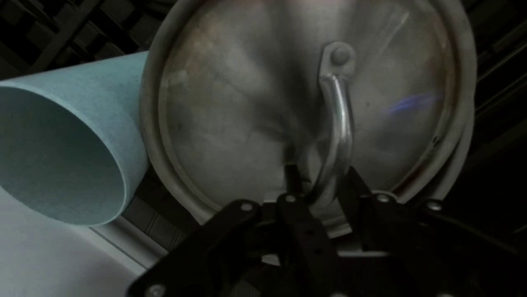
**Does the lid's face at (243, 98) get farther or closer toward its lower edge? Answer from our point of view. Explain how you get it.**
Normal (right, down, forward): x=-0.06, y=0.45, z=-0.89
Result: Farther.

